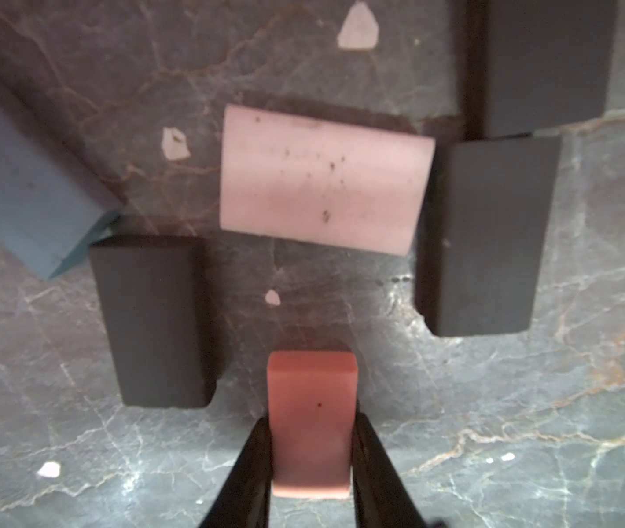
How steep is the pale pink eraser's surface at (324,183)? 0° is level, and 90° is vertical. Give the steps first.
Normal (right, down, forward): x=-0.01, y=0.33, z=-0.94
Up: x=0.00, y=0.33, z=-0.95
Result: 1 deg

